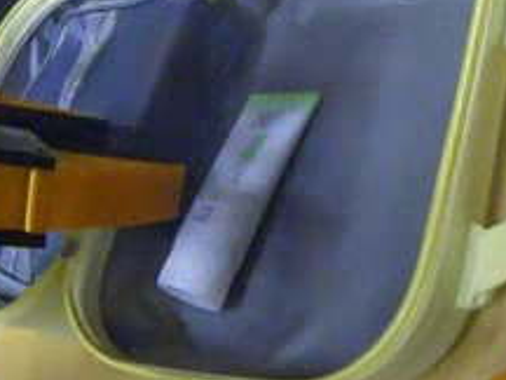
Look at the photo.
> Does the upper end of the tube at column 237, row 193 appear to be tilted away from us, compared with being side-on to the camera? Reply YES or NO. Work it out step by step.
Ends: upper column 295, row 84; lower column 185, row 303
Axis, lower to upper (right, down, forward): (0.42, -0.89, 0.18)
Result: YES
